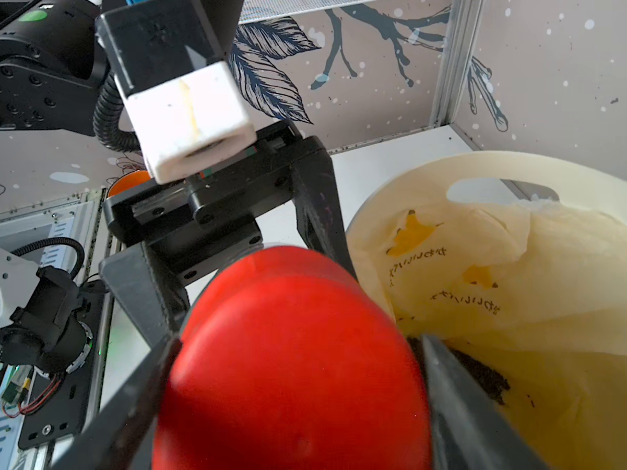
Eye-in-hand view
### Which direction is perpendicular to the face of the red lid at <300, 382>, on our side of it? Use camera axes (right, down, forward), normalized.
(0.13, -0.04, -0.99)

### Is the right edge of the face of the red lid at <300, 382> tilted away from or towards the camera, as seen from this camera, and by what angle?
away by 6°

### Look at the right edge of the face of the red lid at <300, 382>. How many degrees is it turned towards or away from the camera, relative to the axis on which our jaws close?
away by 5°

